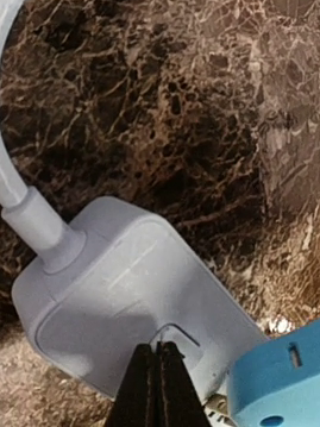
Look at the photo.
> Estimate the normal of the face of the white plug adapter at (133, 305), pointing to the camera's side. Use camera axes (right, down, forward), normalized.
(0.53, 0.23, -0.81)
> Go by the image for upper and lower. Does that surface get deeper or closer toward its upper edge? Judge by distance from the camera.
closer
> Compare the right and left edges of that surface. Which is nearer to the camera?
left
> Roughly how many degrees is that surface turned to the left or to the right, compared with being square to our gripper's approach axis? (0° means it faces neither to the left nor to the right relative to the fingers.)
right by 32 deg
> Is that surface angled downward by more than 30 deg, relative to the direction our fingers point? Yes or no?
no
